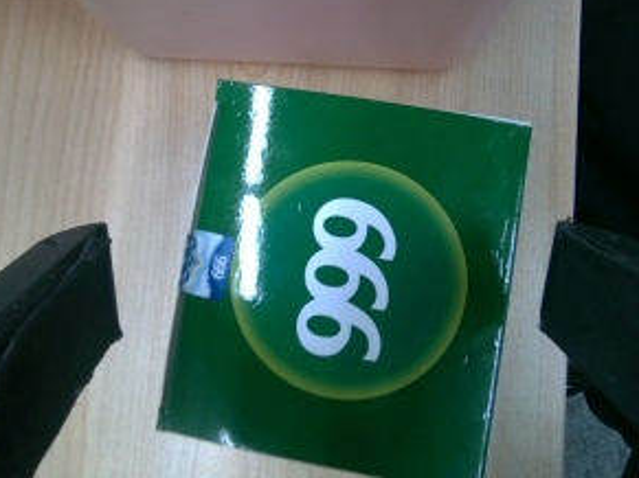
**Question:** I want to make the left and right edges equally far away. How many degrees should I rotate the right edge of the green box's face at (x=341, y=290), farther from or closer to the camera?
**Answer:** Turn it closer to the camera by 3 degrees.

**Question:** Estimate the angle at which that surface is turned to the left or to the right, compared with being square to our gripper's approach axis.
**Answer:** To the left by 5 degrees.

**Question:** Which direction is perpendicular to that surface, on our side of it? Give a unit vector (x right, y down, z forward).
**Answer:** x=0.00, y=-0.03, z=-1.00

